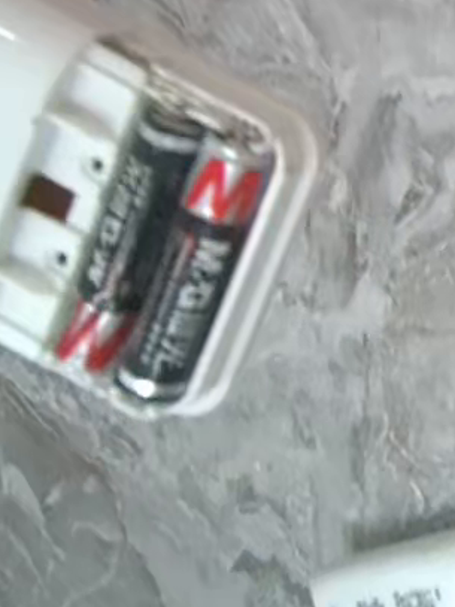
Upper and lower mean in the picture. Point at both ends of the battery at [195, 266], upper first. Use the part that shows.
[241, 140] and [145, 401]
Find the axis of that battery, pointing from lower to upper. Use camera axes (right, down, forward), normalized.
[0.25, -0.83, -0.50]
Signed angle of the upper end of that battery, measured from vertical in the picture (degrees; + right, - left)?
20
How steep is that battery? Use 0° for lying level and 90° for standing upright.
5°.
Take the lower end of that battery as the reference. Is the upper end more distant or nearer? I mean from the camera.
Nearer.
